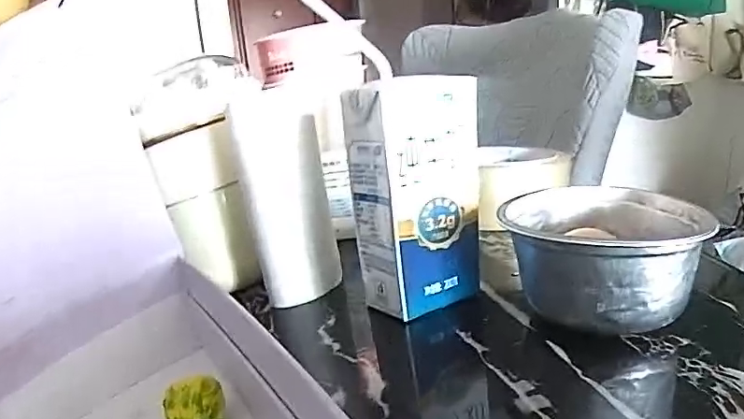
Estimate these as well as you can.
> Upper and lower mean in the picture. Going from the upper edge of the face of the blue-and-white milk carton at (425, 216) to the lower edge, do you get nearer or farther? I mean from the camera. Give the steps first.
Normal (right, down, forward): (0.49, 0.13, -0.86)
Result: Farther
